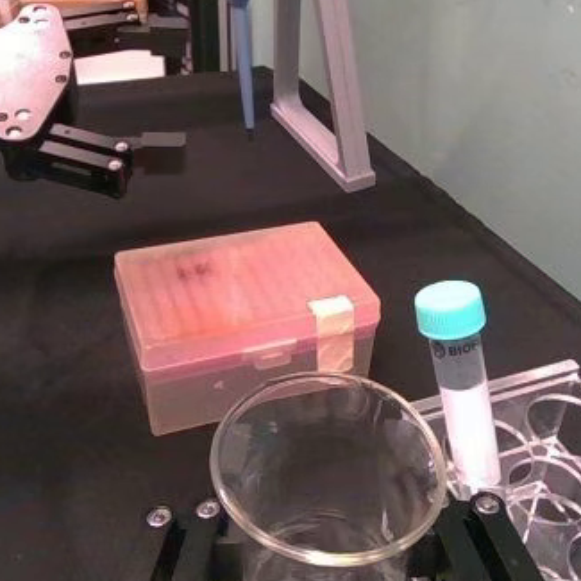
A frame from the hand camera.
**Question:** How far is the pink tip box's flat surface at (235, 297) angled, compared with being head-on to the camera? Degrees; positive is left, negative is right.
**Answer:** -2

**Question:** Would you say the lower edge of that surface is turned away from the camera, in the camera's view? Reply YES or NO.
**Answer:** NO

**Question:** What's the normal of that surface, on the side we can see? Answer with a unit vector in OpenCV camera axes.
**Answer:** (0.07, -0.79, -0.61)

